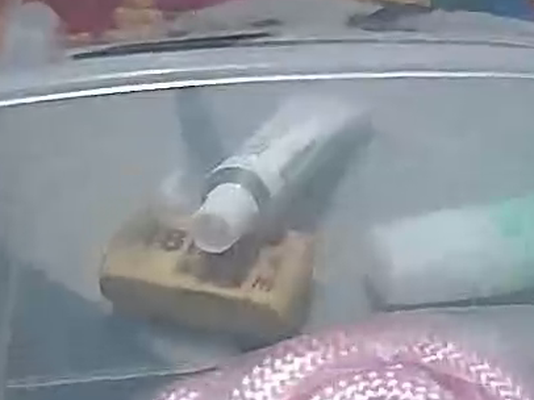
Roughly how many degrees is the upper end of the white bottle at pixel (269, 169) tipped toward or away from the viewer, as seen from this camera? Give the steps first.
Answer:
Ends: upper (341, 93); lower (199, 248)
Axis, lower to upper (right, down, forward): (0.60, -0.65, -0.47)
Result: Toward by 27 degrees.
